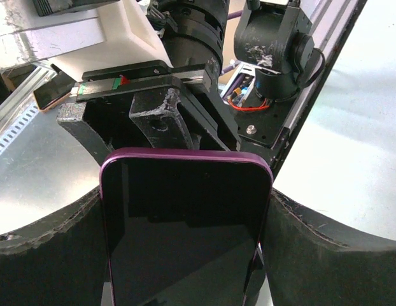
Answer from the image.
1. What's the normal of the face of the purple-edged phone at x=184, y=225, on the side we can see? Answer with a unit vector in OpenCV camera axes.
(0.03, 0.38, -0.92)
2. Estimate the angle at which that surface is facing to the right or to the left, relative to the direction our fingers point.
0 degrees
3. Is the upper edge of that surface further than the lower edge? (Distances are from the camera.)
No
